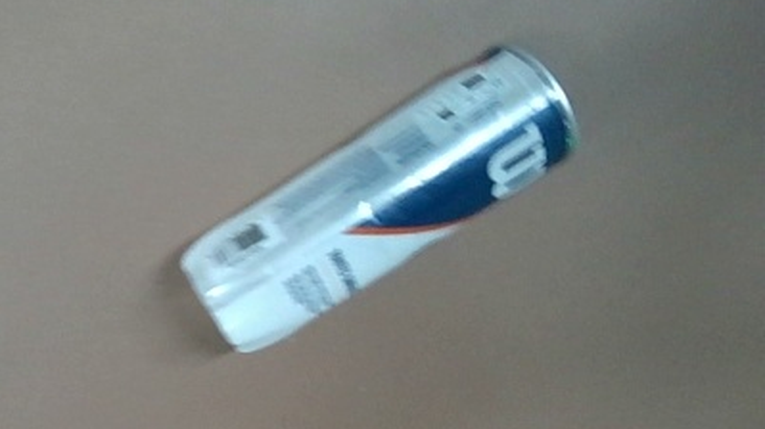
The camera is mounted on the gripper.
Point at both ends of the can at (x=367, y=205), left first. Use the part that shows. (x=205, y=311) and (x=557, y=82)
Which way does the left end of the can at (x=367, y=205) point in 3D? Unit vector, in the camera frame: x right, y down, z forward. [-0.82, 0.53, -0.22]
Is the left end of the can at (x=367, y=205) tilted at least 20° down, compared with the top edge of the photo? Yes
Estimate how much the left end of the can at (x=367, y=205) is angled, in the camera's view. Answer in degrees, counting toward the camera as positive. 13
